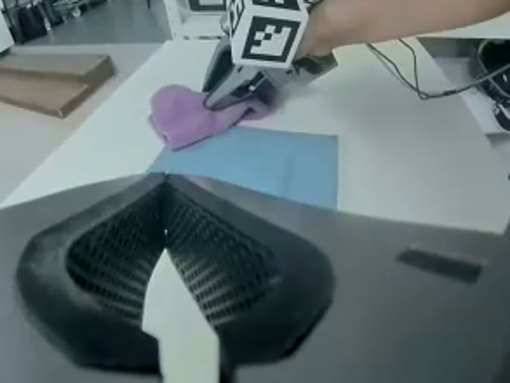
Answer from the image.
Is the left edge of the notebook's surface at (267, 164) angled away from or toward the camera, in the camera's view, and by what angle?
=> 3° toward the camera
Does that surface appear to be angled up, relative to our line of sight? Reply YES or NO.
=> YES
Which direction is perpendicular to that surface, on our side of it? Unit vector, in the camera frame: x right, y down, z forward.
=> [0.02, -0.56, -0.83]
